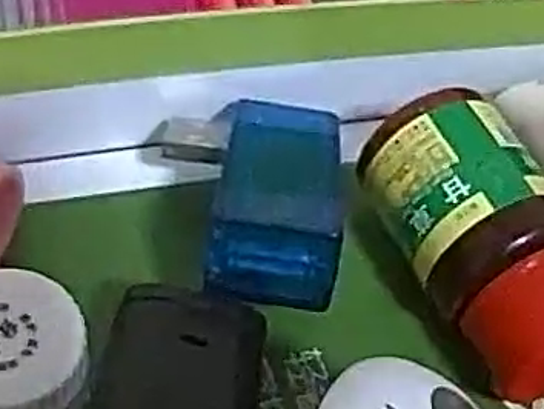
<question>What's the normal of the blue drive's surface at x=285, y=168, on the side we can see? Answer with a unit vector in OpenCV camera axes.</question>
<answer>[0.17, -0.84, -0.52]</answer>
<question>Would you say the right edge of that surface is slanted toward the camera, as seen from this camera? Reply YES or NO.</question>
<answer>NO</answer>
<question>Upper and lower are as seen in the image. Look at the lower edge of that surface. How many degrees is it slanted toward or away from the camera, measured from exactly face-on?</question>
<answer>61° toward</answer>
